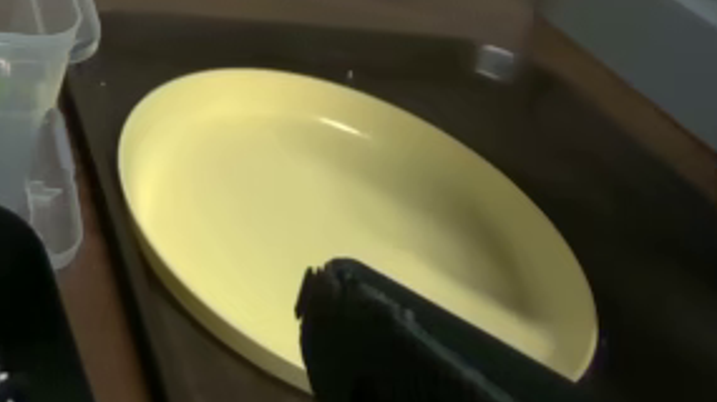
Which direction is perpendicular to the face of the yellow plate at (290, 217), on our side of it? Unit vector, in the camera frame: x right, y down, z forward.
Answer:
[0.42, -0.70, -0.58]
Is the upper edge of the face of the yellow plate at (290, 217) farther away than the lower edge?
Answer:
yes
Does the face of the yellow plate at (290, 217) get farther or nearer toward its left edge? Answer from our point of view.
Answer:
nearer
